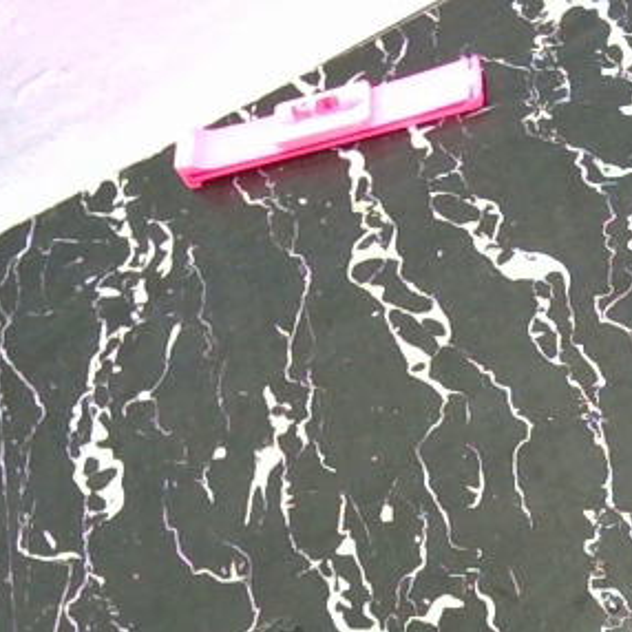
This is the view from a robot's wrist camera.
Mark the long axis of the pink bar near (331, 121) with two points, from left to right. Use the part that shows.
(174, 165) and (485, 78)
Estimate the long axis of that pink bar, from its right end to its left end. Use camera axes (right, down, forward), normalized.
(-0.90, 0.24, 0.37)
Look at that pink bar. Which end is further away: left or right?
left
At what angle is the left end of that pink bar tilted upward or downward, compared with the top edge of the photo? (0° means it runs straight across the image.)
16 degrees down
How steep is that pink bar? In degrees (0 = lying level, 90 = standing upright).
2 degrees
